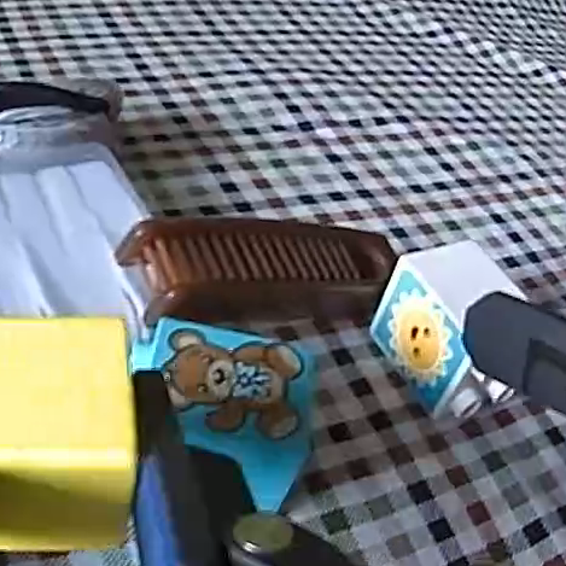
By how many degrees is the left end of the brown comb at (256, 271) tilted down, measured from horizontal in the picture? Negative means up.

-2

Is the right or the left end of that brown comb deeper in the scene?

The right end.

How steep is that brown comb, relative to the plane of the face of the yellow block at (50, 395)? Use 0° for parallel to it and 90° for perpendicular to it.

18 degrees.

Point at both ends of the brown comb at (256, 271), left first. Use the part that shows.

(114, 265) and (398, 274)

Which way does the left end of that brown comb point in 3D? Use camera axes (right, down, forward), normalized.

[-0.71, -0.02, -0.71]

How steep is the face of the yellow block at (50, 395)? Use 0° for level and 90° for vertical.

1 degree.

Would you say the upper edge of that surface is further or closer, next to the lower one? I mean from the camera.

Further.

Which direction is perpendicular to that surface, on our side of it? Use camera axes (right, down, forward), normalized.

[0.23, -0.72, -0.65]

